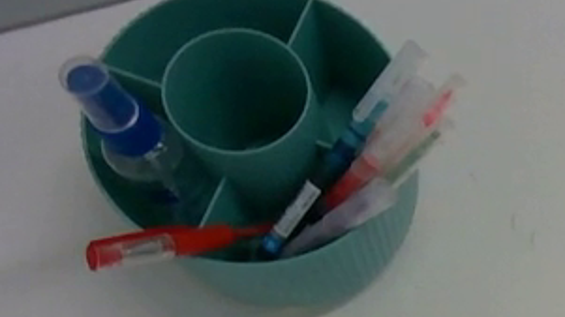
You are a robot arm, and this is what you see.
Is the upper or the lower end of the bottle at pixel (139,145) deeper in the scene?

lower

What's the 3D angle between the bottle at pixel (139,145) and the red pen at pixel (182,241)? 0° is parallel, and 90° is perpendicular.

45 degrees

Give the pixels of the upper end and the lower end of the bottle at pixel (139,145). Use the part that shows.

(67,61) and (202,219)

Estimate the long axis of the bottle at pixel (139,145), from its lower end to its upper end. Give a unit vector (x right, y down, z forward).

x=-0.29, y=-0.57, z=-0.76

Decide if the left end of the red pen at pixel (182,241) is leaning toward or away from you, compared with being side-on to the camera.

toward

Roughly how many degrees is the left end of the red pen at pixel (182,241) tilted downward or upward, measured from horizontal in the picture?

down by 8 degrees

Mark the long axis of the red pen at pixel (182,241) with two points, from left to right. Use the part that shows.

(85,255) and (270,228)

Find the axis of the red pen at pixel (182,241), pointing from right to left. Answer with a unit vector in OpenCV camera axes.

x=-0.71, y=0.06, z=-0.71

